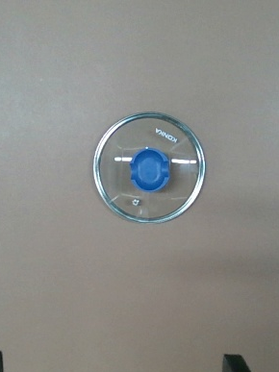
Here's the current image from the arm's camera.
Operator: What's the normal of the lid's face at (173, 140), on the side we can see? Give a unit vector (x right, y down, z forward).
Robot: (-0.01, 0.09, -1.00)
